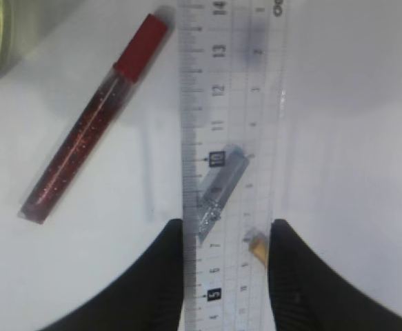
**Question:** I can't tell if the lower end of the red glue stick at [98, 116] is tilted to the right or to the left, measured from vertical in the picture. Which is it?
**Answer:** To the left

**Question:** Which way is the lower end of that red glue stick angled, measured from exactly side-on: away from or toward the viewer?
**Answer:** Away from the viewer

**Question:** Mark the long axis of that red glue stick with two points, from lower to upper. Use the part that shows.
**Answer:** [28, 219] and [162, 19]

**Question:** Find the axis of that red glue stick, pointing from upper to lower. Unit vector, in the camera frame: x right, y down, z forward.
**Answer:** [-0.58, 0.78, 0.23]

